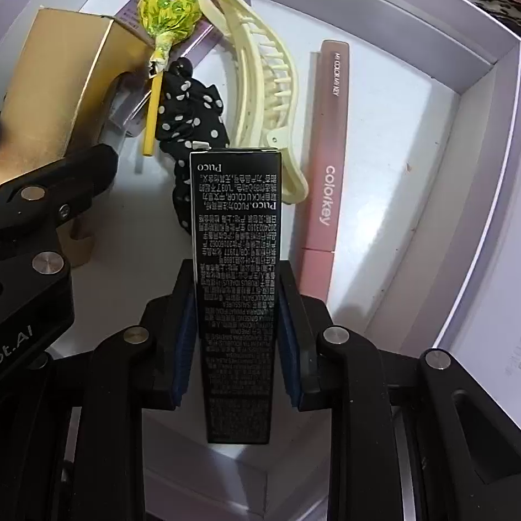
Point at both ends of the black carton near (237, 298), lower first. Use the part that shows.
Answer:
(239, 444) and (235, 150)
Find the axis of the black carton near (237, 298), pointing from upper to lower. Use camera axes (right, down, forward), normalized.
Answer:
(0.00, 0.94, 0.34)
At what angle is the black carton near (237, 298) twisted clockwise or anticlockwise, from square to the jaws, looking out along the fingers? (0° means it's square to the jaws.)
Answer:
1° anticlockwise
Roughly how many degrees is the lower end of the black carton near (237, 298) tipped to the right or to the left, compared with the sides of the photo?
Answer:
1° right
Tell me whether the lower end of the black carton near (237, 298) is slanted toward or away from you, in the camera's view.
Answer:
Away
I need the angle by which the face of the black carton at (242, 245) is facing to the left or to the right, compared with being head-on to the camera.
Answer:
2° right
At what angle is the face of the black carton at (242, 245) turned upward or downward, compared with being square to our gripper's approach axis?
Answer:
7° up
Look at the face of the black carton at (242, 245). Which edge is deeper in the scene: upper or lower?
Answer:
Lower
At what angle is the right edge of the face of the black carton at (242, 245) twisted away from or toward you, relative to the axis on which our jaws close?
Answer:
0°
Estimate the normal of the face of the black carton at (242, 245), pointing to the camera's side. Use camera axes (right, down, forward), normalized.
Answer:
(0.08, 0.36, -0.93)
